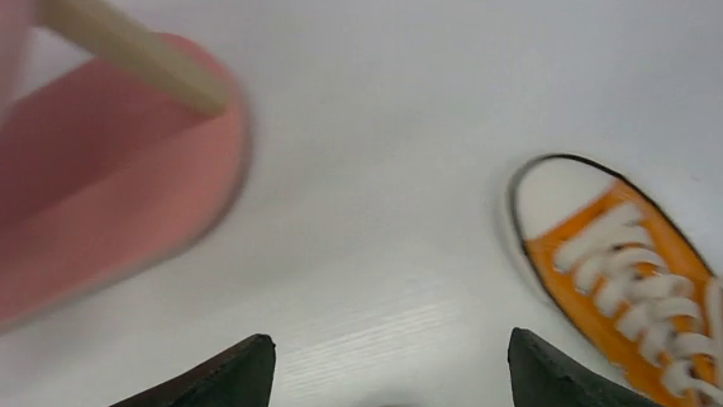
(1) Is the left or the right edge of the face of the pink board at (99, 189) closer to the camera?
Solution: Right.
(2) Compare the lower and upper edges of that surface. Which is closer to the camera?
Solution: Lower.
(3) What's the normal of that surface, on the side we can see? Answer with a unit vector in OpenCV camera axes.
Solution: (-0.35, -0.20, -0.91)
